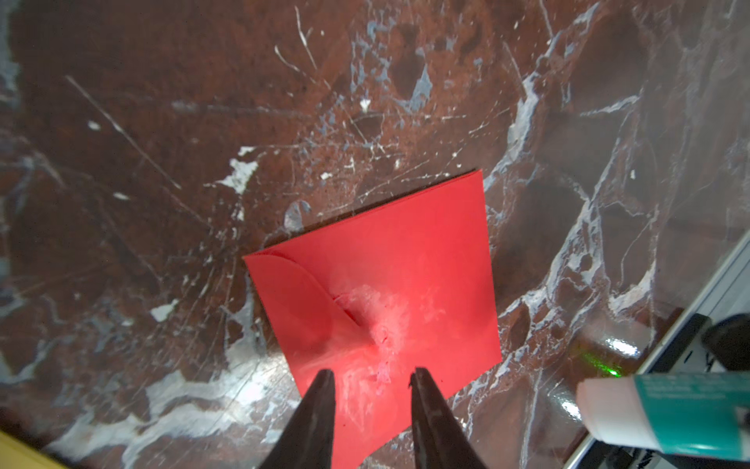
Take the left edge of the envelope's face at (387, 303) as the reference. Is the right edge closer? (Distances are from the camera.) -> No
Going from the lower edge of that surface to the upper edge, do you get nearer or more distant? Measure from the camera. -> Nearer
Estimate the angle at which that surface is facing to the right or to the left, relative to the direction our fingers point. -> 25° right
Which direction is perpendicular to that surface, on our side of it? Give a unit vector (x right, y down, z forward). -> (0.41, 0.17, -0.89)
